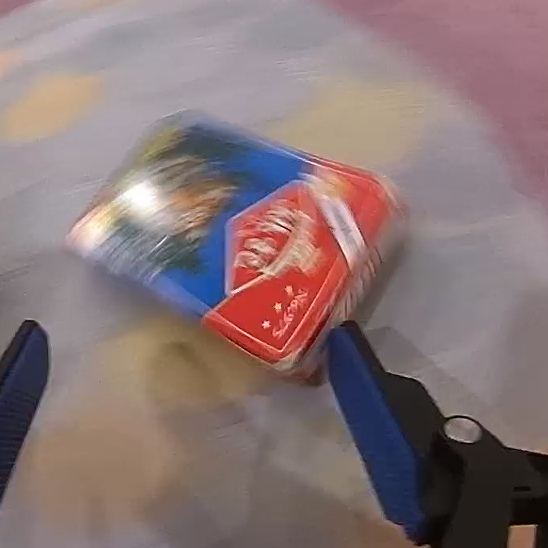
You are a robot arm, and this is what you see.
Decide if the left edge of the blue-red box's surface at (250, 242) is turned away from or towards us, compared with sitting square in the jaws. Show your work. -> Normal (right, down, forward): x=-0.20, y=-0.39, z=-0.90
Line between the fingertips: x=0.99, y=-0.01, z=0.16
Result: Away.
